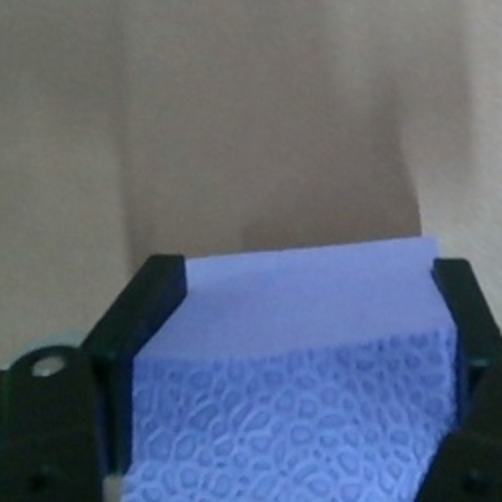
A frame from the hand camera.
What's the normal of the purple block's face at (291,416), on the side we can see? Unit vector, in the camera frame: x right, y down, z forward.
x=-0.06, y=0.08, z=-0.99
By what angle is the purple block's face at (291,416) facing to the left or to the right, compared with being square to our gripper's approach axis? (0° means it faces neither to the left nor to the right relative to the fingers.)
to the right by 4 degrees
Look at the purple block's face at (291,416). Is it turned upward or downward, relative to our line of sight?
downward
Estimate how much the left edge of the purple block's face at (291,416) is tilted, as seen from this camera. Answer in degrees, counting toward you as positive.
-1
